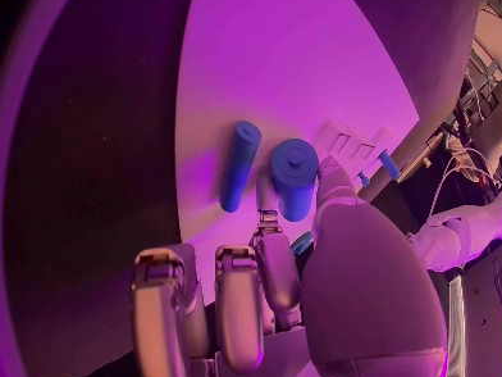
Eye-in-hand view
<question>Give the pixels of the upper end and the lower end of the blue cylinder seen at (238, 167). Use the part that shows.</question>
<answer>(252, 124) and (226, 211)</answer>
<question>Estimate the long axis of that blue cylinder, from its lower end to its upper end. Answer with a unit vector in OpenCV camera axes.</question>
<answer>(0.31, -0.65, -0.70)</answer>
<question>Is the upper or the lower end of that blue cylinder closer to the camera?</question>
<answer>upper</answer>
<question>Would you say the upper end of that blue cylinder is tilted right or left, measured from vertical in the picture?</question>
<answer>right</answer>
